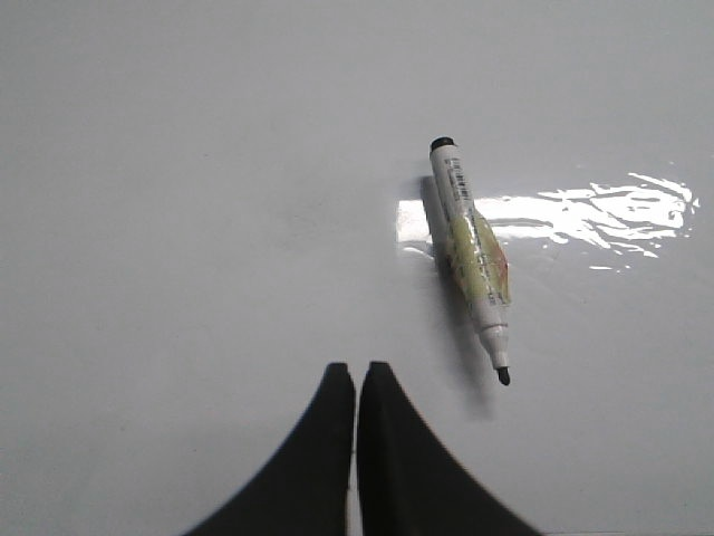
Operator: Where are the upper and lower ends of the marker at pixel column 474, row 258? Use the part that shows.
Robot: column 441, row 137 and column 509, row 384
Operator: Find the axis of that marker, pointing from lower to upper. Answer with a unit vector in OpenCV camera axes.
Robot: x=-0.17, y=-0.92, z=0.34
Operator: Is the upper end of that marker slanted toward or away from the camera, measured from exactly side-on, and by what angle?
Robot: Away by 19 degrees
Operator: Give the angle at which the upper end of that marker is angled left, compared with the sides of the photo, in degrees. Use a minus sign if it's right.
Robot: 15
